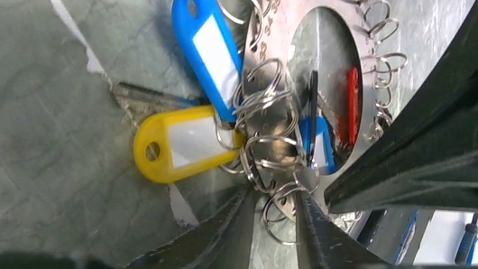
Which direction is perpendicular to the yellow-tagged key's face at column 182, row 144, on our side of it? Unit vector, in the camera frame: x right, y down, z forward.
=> [0.74, 0.03, -0.67]
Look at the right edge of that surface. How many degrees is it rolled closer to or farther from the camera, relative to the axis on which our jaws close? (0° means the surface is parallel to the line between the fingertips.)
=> 56 deg farther
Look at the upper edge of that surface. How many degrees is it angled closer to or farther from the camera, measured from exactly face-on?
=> 3 deg closer
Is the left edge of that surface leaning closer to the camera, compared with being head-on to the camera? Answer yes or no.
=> yes
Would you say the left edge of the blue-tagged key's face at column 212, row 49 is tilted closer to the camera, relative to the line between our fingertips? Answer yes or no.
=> yes
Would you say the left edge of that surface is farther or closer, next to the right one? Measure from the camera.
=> closer
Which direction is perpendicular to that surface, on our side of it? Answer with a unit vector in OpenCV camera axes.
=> [0.79, 0.08, -0.61]
